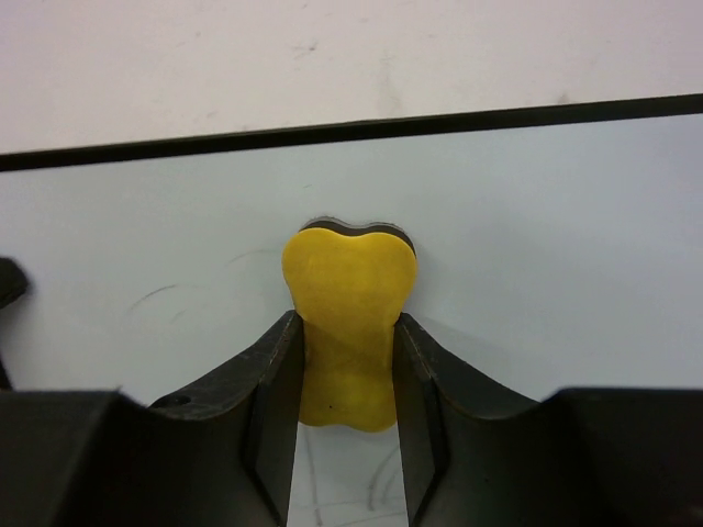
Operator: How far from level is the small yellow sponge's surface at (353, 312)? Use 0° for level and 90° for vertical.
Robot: 34°
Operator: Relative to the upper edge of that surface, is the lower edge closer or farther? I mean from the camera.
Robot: Farther
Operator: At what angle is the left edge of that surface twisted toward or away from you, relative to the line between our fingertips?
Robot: Away from me by 5°
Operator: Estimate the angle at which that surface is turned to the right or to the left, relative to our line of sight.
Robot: To the left by 5°
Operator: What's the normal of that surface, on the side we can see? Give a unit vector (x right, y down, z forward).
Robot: (-0.08, 0.28, -0.96)
